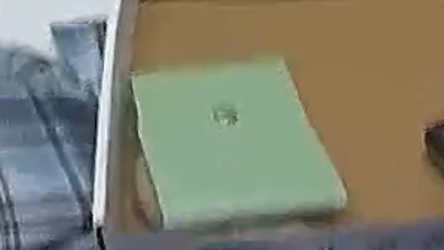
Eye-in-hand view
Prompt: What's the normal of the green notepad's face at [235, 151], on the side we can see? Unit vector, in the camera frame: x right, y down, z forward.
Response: [0.04, -0.75, -0.66]

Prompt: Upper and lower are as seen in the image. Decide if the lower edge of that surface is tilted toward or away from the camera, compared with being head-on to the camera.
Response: toward

